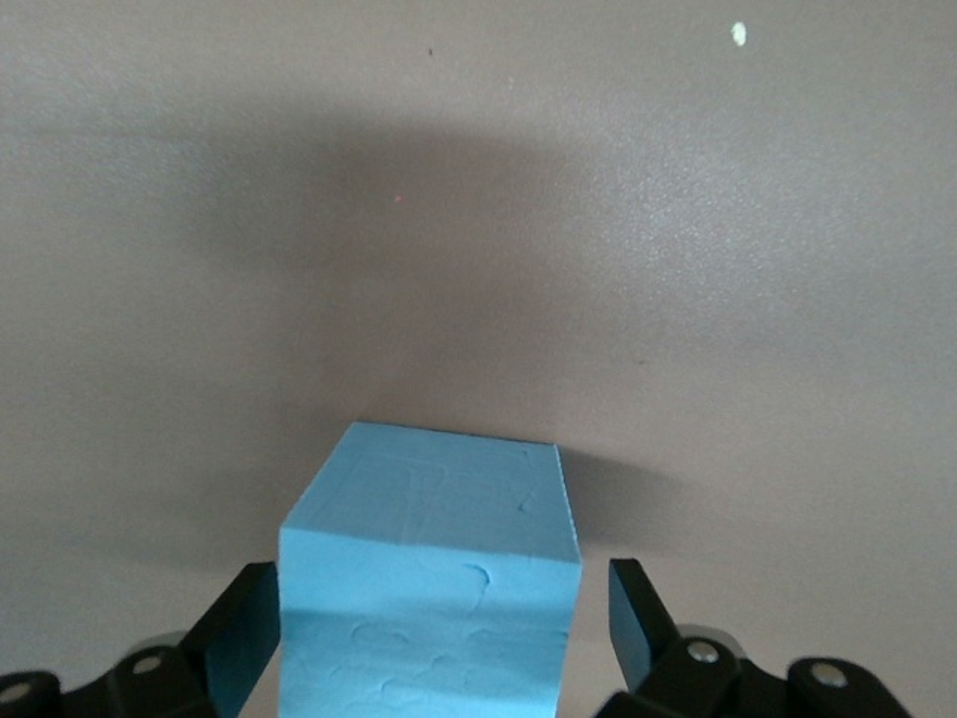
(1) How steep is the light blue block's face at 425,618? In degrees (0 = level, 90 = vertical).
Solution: 3°
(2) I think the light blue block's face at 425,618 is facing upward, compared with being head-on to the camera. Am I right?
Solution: nope
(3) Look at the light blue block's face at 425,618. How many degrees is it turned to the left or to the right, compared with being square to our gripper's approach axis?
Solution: 3° left
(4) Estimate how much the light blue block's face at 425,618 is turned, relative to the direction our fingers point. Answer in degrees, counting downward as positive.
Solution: 6
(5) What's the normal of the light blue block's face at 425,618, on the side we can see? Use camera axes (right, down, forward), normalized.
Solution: x=-0.04, y=0.22, z=-0.97
